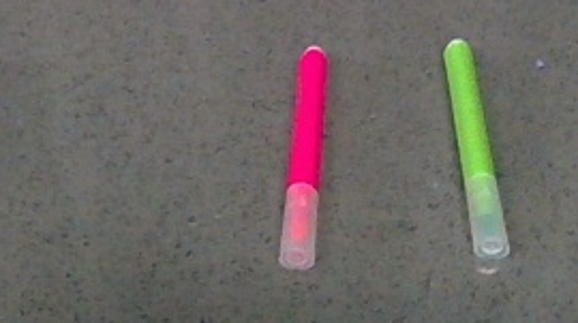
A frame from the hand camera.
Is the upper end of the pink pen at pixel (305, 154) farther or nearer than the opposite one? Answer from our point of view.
Farther.

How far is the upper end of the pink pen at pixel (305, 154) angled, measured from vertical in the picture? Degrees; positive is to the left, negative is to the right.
-5

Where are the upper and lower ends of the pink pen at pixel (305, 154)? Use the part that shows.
(315, 47) and (294, 269)

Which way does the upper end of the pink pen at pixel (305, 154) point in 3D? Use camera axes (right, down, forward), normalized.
x=0.10, y=-0.76, z=0.64

